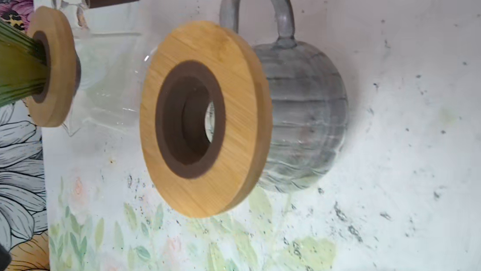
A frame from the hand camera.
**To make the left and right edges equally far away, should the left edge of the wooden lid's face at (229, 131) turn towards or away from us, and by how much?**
Turn it towards us by 45°

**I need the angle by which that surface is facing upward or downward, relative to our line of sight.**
0°

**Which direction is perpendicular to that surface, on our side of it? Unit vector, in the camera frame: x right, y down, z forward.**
(-0.68, 0.01, -0.73)

